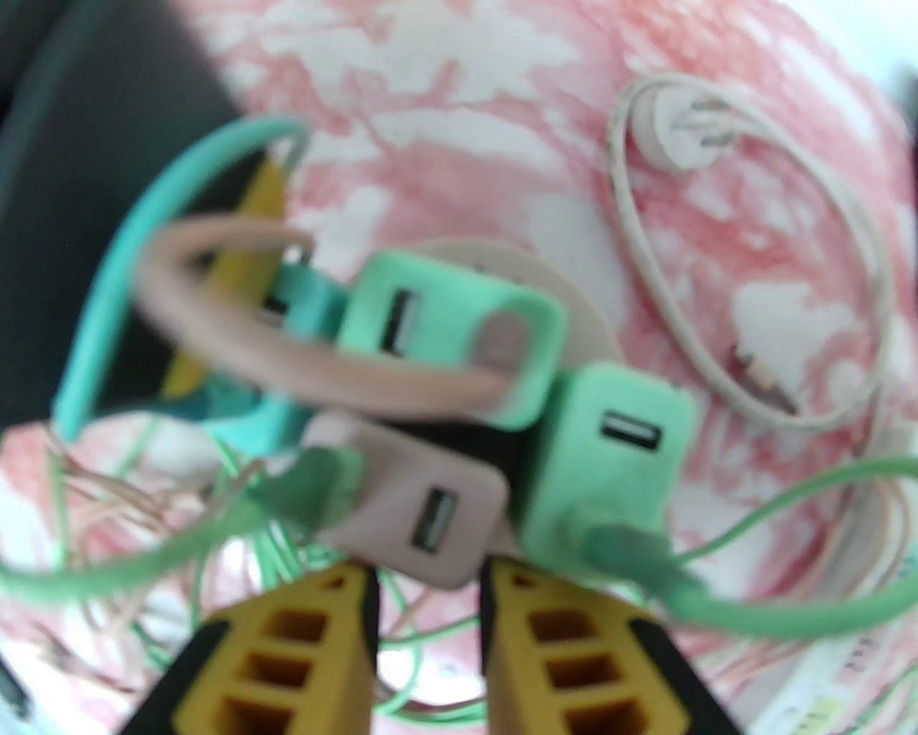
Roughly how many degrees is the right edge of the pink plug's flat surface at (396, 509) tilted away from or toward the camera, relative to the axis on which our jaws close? 4 deg toward the camera
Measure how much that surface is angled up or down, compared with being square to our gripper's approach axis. 36 deg up
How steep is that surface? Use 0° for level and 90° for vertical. 2 deg
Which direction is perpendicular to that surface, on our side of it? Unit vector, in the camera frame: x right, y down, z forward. (-0.02, -0.12, -0.99)
